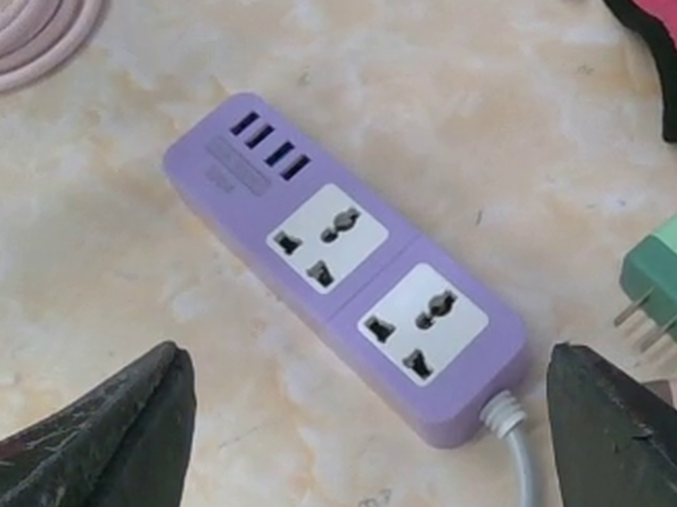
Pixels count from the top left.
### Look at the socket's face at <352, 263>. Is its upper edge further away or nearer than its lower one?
Further away

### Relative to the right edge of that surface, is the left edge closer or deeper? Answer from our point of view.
Deeper

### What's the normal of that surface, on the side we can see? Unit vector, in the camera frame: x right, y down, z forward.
[-0.20, -0.43, -0.88]

